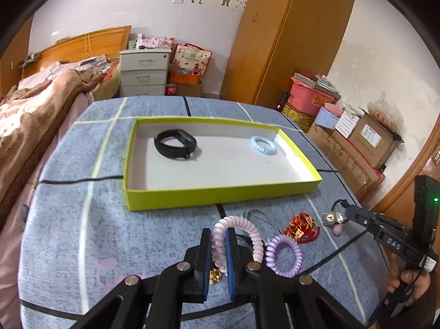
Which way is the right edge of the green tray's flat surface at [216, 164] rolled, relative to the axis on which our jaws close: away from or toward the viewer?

Away.

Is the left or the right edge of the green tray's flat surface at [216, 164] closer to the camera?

Left.

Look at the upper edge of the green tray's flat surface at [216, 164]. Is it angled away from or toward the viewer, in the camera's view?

Away.

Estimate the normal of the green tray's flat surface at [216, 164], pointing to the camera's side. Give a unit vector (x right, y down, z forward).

(0.24, -0.73, -0.64)

